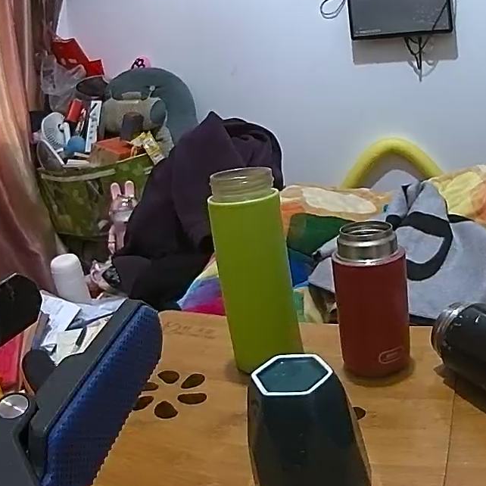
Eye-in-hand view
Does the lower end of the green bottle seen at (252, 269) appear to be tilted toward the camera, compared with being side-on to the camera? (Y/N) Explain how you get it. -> Ends: lower (271, 369); upper (237, 169)
Axis, upper to lower (right, down, forward): [0.15, 0.95, 0.27]
Result: N
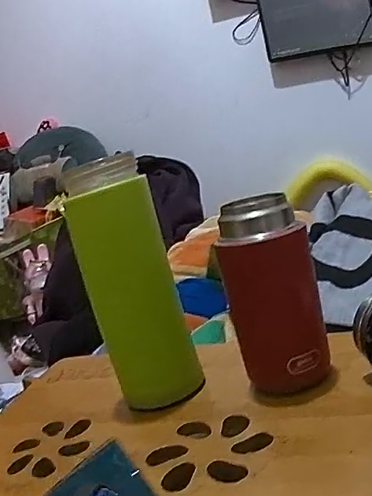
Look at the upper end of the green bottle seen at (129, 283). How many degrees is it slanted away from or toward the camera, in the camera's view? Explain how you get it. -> Ends: upper (94, 161); lower (173, 403)
Axis, lower to upper (right, down, forward): [-0.28, -0.95, -0.16]
Result: 12 deg toward the camera
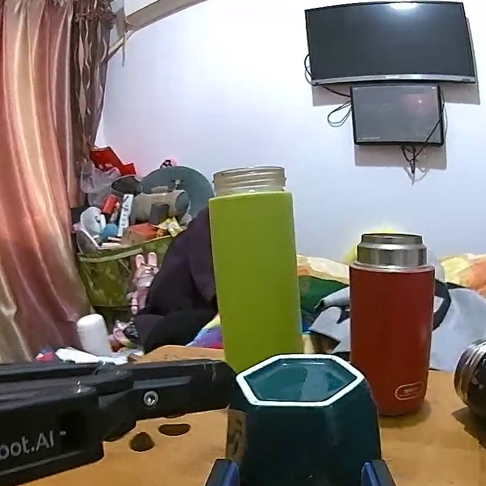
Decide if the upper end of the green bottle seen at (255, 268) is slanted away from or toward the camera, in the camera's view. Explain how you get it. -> Ends: upper (251, 167); lower (262, 370)
Axis, lower to upper (right, down, forward): [-0.07, -0.99, -0.08]
Result: toward the camera
